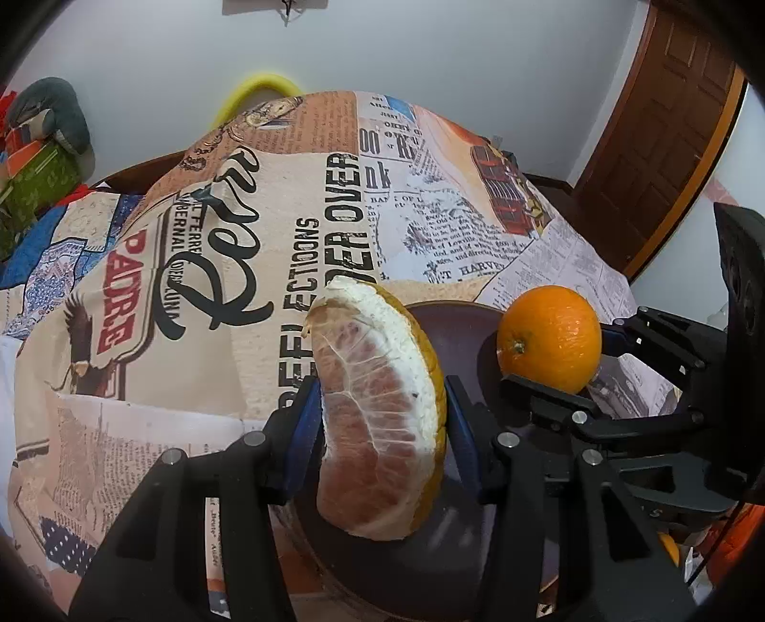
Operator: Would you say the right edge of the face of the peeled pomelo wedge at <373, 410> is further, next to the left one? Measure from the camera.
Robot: no
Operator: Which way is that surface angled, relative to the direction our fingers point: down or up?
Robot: up
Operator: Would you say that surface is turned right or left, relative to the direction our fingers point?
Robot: left
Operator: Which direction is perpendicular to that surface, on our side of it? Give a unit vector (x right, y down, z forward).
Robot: [-0.47, -0.13, -0.87]
